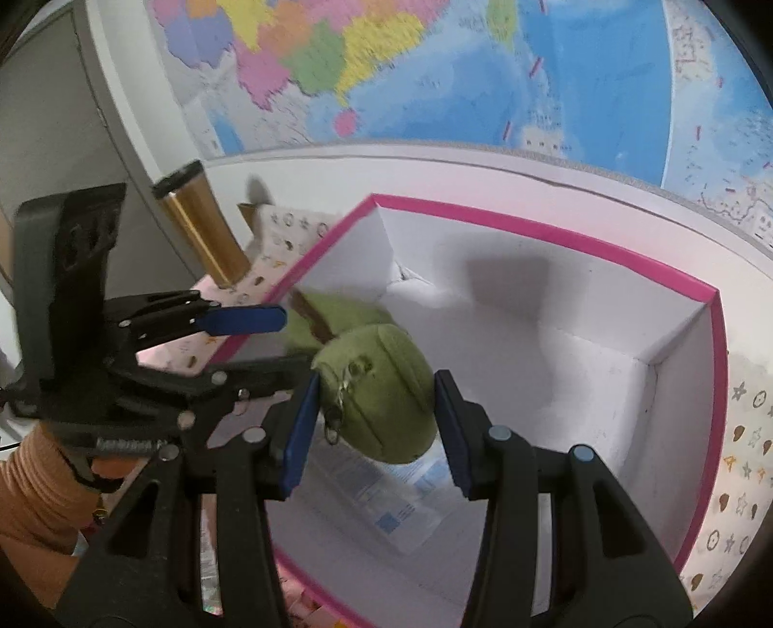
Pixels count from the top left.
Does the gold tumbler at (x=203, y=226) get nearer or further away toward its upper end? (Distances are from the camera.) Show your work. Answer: Ends: upper (x=172, y=171); lower (x=239, y=281)
Axis, lower to upper (right, down, forward): (-0.16, -0.60, -0.78)
Result: nearer
